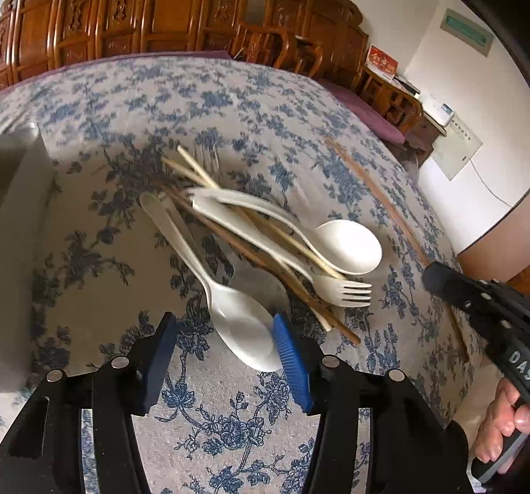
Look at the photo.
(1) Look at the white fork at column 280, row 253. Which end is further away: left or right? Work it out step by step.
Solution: Ends: left column 192, row 197; right column 364, row 312
Axis, right to left (right, down, forward): x=-0.83, y=-0.54, z=-0.17
Result: Right
